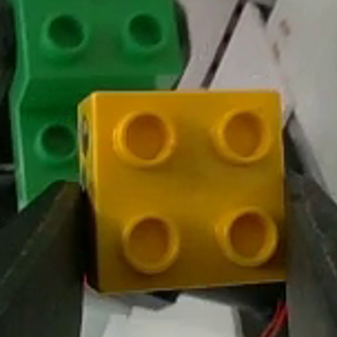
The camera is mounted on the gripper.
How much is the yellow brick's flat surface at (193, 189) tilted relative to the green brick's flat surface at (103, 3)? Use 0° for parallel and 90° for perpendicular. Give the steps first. Normal (right, down, forward): x=0.19, y=-0.02, z=-0.98
Other normal: x=0.25, y=-0.13, z=-0.96
Result: 8 degrees
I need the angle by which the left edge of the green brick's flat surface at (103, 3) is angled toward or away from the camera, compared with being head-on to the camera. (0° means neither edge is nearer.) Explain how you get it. Normal (right, down, forward): x=0.25, y=-0.13, z=-0.96
Result: 11 degrees toward
